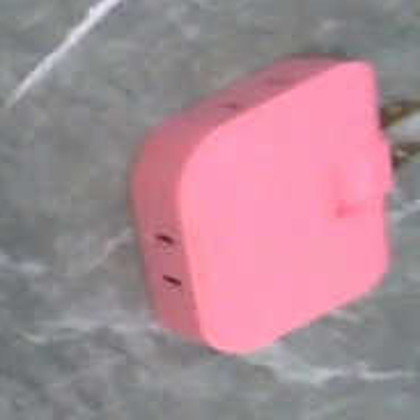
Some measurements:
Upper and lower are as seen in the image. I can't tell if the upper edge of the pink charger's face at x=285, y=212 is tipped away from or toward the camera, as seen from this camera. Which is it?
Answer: Toward.
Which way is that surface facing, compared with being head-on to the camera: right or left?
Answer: Right.
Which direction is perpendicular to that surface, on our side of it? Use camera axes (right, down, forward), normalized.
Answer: [0.68, 0.23, -0.69]
